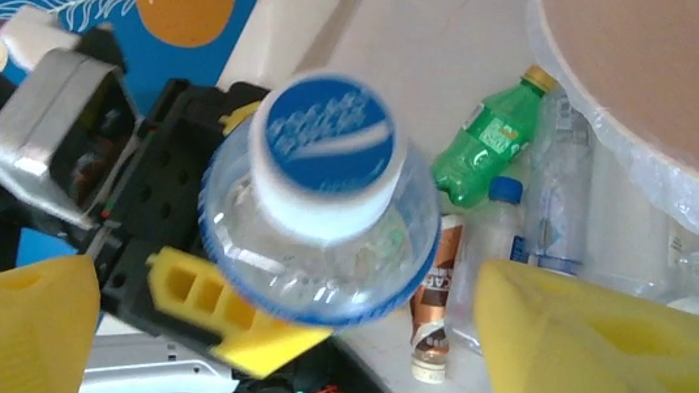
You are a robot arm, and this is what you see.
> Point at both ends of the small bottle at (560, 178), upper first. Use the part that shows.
(566, 89) and (553, 270)
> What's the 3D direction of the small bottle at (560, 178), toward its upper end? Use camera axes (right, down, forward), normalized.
x=0.21, y=-0.96, z=0.17
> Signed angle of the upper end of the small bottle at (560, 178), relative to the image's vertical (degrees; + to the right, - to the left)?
4
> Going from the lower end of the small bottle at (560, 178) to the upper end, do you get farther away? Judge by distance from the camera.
Yes
